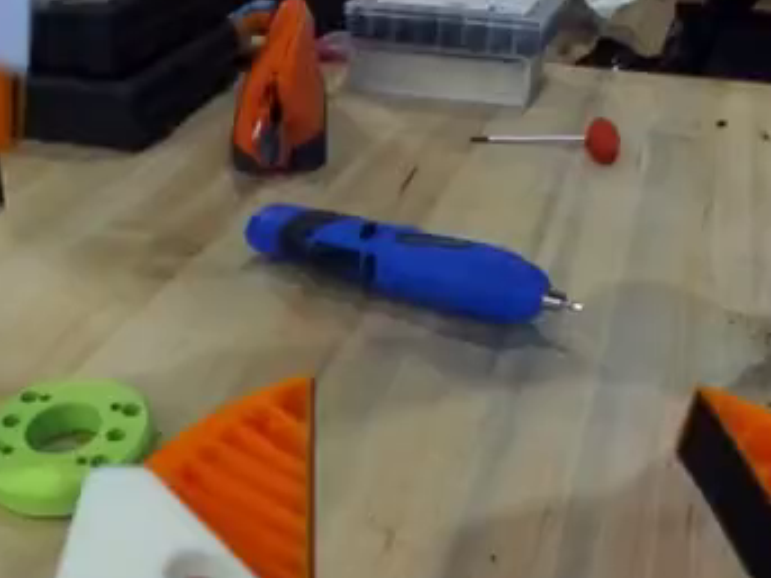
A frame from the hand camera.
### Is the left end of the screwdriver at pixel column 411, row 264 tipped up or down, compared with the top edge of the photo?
up

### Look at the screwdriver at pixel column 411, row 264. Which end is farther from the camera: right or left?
the left end

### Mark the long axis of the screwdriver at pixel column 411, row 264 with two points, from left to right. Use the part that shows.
column 248, row 220 and column 580, row 310

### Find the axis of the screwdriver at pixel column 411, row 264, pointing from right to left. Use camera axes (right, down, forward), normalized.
x=-0.88, y=-0.26, z=0.39

